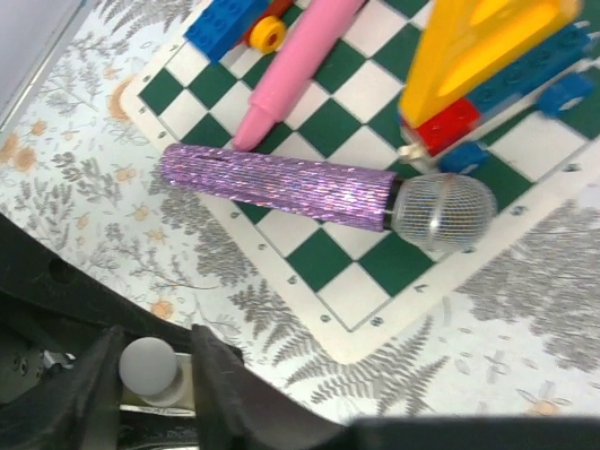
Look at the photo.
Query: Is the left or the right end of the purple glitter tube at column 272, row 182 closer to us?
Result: the right end
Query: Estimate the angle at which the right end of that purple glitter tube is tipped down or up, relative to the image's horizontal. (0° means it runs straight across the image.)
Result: 12 deg down
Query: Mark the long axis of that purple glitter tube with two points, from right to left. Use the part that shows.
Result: column 392, row 207 and column 160, row 159
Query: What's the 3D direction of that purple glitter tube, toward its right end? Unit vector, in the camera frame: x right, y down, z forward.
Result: (0.91, 0.24, -0.33)
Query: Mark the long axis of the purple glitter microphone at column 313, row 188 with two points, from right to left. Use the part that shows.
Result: column 492, row 223 and column 160, row 159
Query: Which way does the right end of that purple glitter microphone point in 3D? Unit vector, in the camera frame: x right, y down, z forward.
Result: (0.91, 0.24, -0.34)
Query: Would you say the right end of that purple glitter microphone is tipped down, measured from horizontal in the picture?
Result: yes
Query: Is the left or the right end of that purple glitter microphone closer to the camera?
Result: the right end
